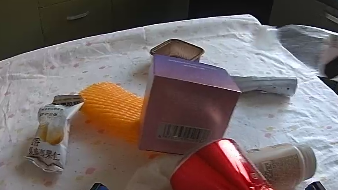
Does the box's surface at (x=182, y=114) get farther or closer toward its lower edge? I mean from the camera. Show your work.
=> Normal (right, down, forward): x=0.06, y=0.45, z=-0.89
Result: Farther.
